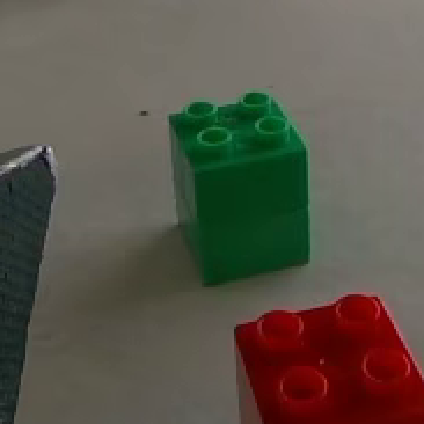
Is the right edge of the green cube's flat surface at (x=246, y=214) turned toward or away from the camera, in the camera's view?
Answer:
away
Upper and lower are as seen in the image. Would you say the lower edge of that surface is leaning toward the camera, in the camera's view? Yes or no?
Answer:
no
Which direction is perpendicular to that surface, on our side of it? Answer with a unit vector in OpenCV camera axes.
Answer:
(0.21, 0.49, -0.84)
